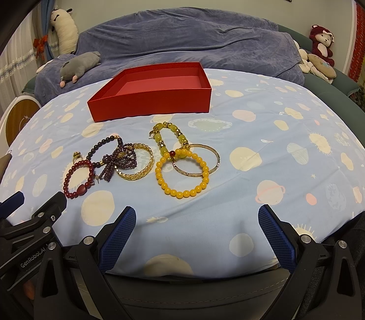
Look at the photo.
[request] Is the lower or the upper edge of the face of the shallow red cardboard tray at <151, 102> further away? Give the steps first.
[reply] Normal (right, down, forward): [0.00, 0.75, -0.66]
Result: Lower
